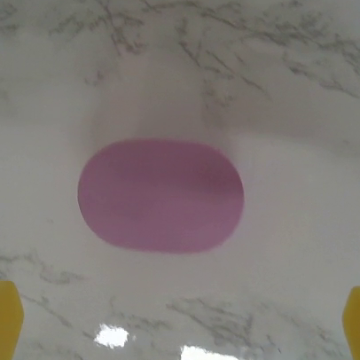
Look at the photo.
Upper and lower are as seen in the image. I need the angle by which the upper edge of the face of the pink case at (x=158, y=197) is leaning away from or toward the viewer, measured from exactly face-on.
12 deg toward the viewer
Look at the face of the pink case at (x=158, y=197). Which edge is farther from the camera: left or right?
The left edge
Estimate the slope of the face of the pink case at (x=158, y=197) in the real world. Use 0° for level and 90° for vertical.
2 deg
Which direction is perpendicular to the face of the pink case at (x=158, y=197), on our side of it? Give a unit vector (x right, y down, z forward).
(-0.08, 0.16, -0.98)
